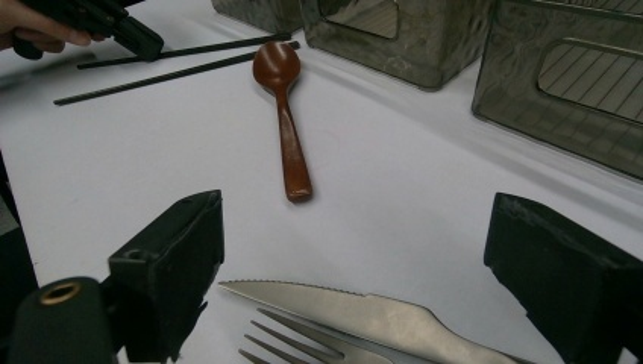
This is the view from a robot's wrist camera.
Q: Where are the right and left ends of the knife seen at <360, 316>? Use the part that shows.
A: <526, 362> and <221, 278>
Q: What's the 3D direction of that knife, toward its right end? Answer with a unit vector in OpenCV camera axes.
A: x=0.94, y=0.14, z=-0.32
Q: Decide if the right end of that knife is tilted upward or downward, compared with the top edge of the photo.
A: down
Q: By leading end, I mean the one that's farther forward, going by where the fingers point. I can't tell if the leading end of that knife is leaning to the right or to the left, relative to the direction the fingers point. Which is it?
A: left
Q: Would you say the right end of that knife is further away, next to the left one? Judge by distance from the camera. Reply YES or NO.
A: NO
